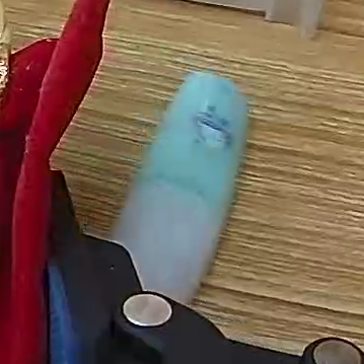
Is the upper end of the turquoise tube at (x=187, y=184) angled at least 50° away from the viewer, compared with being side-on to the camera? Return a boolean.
false
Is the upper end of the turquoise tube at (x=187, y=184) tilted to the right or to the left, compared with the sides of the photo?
right
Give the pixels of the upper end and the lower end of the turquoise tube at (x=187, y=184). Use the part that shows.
(x=215, y=72) and (x=153, y=294)
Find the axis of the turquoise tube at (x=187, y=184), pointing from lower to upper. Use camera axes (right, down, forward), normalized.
[0.21, -0.75, 0.62]
